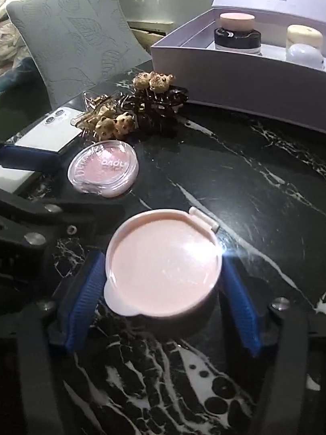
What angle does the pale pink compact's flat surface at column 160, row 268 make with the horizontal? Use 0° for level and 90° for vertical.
3 deg
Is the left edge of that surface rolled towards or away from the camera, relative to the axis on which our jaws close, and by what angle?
Away by 6 deg
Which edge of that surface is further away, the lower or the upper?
Upper
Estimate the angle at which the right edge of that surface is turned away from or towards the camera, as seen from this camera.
Towards by 6 deg
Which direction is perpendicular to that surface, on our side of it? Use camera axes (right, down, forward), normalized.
[-0.09, -0.54, -0.84]
